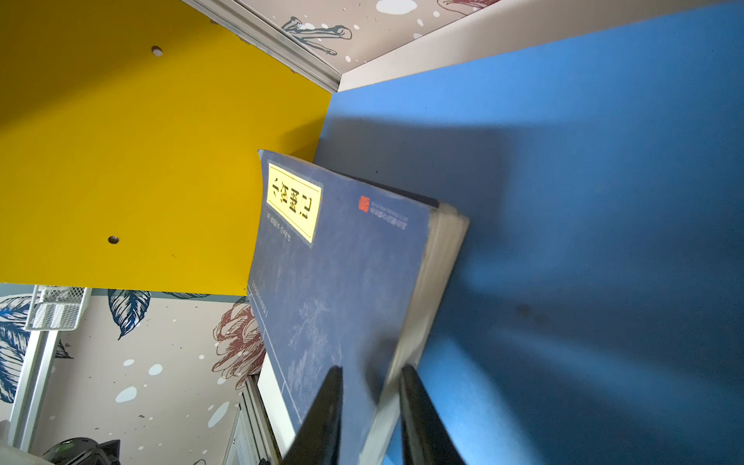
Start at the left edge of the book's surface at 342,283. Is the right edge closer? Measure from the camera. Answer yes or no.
yes
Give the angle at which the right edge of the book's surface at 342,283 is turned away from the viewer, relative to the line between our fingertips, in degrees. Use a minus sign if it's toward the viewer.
-52
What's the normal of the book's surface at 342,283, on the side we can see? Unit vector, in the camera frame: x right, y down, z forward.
(-0.77, -0.11, -0.62)
